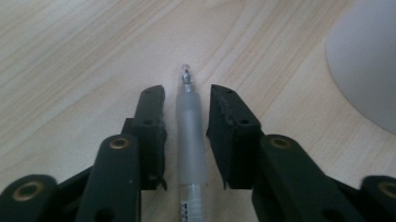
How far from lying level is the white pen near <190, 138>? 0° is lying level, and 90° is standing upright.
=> 3°
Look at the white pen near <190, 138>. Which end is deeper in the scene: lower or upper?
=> the upper end
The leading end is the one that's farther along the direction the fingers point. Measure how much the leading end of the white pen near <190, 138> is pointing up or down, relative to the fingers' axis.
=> 48° up
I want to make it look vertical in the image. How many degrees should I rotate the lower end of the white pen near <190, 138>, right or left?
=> turn it 3° left
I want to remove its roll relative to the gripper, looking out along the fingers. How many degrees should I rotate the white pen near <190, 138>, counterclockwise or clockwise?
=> turn it 1° clockwise
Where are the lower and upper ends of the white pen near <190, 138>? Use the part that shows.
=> <195, 221> and <186, 64>
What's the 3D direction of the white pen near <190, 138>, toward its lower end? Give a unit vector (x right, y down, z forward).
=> [0.06, 0.94, -0.33]
